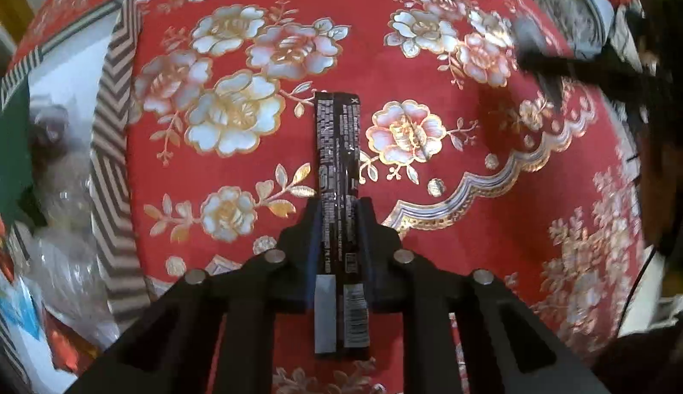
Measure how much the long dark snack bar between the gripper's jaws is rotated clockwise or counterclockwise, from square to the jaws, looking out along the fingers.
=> counterclockwise by 1 deg
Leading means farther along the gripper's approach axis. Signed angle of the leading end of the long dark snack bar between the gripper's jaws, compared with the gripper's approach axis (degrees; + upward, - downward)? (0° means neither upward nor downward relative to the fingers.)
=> 49
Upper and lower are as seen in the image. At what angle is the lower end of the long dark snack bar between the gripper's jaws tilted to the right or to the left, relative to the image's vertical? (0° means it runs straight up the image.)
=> to the right by 1 deg
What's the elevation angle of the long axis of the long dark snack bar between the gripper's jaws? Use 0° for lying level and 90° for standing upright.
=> 1 deg
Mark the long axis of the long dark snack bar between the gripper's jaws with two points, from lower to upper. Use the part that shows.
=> (341, 358) and (337, 92)
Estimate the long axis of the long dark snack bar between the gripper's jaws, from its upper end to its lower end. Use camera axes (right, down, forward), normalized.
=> (0.02, 0.98, -0.22)
